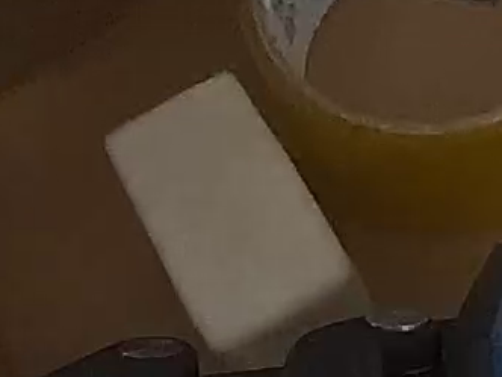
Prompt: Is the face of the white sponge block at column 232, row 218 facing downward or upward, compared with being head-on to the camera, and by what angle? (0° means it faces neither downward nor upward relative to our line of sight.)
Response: up by 23°

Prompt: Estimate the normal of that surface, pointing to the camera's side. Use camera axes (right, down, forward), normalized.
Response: (-0.23, -0.41, -0.88)

